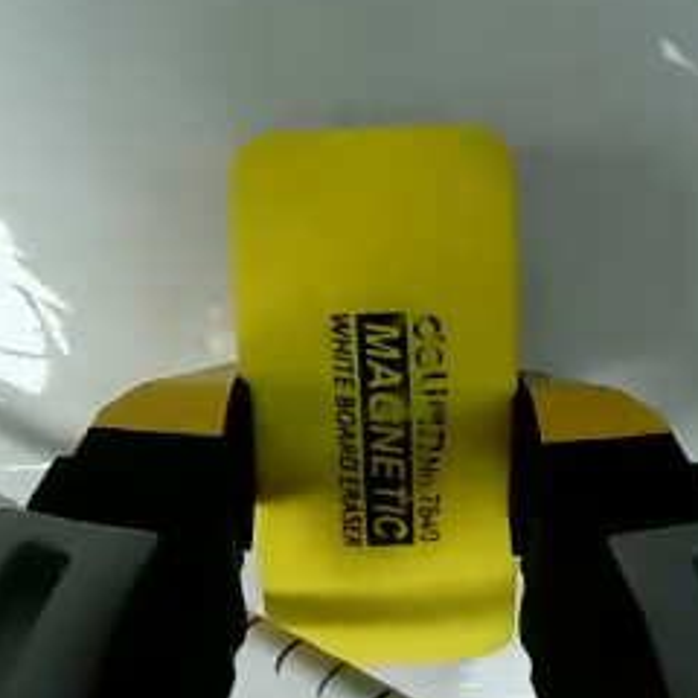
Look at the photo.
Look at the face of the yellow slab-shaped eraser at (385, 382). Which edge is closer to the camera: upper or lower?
upper
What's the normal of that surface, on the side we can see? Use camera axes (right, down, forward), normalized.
(-0.04, 0.16, -0.99)
